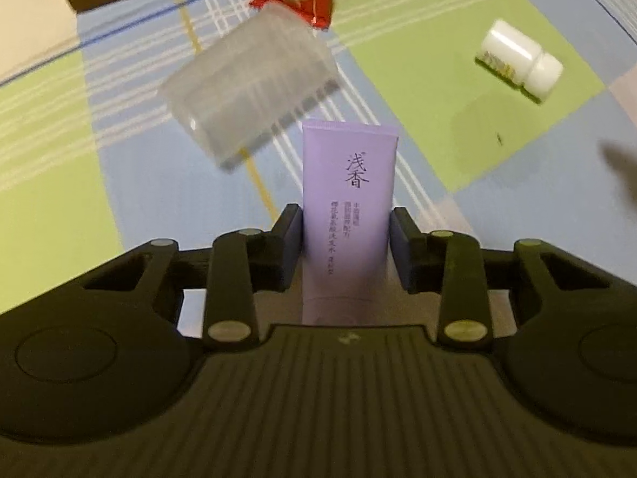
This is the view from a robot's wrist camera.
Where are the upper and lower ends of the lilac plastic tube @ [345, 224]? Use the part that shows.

[352, 122] and [337, 326]

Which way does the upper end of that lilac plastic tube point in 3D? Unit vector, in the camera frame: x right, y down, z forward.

(0.06, -0.95, -0.32)

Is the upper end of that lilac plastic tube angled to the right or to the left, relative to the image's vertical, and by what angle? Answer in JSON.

{"direction": "right", "degrees": 4}

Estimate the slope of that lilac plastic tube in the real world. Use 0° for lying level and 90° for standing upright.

31 deg

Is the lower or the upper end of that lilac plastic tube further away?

the lower end

